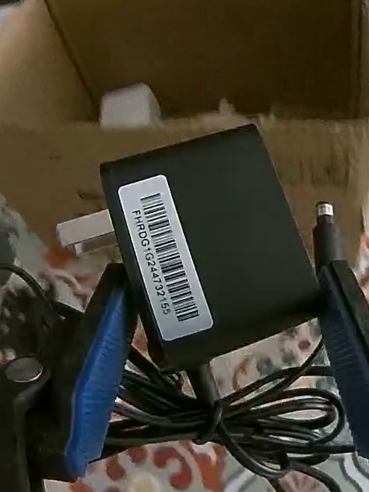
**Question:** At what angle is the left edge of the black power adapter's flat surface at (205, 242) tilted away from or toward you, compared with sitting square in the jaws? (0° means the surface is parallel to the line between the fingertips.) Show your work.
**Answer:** Normal (right, down, forward): x=-0.03, y=-0.17, z=-0.99
Line between the fingertips: x=1.00, y=0.01, z=-0.08
Result: Toward me by 3°

